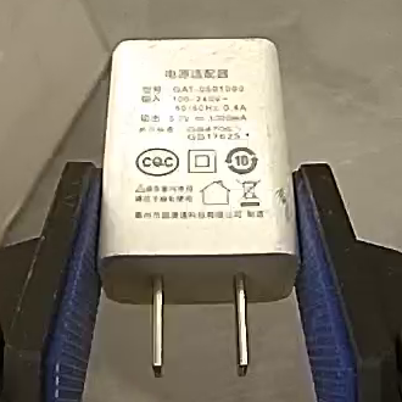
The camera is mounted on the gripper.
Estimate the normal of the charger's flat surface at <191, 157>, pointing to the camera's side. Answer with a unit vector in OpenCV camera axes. [-0.04, -0.47, -0.88]
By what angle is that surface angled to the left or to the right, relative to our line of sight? To the left by 3°.
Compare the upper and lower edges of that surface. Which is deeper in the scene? The upper edge.
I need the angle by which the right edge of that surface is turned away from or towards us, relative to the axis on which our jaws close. Towards us by 3°.
